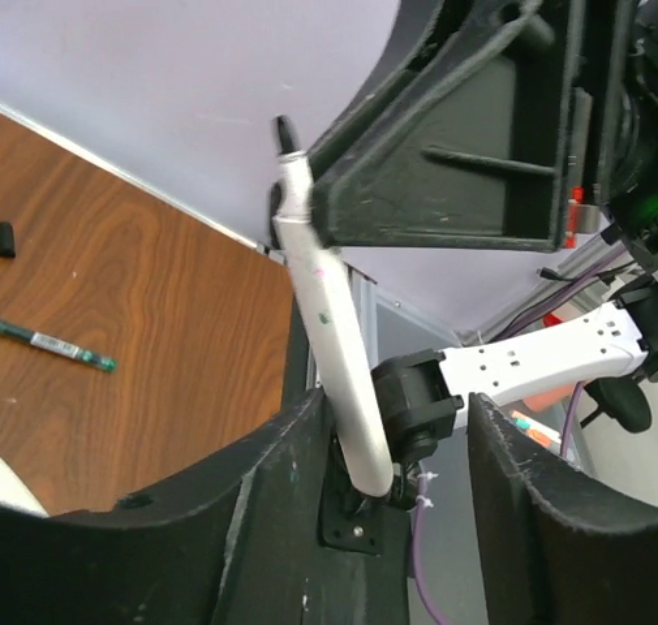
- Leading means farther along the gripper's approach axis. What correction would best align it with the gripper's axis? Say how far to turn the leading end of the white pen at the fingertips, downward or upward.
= Turn it down by 70°
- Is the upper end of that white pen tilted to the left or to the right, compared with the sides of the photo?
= Left
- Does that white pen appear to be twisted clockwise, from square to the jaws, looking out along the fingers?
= No
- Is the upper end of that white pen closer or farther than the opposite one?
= Closer
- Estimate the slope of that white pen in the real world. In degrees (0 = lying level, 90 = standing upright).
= 37°
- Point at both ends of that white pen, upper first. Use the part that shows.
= x=272, y=118 and x=382, y=495
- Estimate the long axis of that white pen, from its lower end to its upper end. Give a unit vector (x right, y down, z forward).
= [-0.25, -0.87, -0.43]
